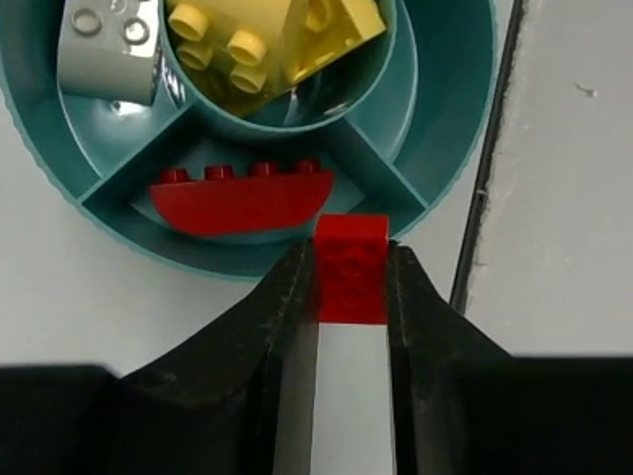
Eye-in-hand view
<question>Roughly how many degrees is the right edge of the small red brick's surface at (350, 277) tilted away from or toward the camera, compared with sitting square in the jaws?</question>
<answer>2° toward.</answer>
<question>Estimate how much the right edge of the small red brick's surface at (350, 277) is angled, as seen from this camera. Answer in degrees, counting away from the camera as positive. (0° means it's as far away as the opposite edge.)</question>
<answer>-5</answer>
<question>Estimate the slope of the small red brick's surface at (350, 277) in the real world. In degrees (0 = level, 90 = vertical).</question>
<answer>27°.</answer>
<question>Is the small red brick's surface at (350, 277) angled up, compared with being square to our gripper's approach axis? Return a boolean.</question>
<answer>True</answer>
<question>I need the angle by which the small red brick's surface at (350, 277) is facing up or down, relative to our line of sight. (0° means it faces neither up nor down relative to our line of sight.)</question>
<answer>29° down.</answer>
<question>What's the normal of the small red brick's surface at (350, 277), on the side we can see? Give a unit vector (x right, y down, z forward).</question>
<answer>(-0.13, 0.43, -0.89)</answer>
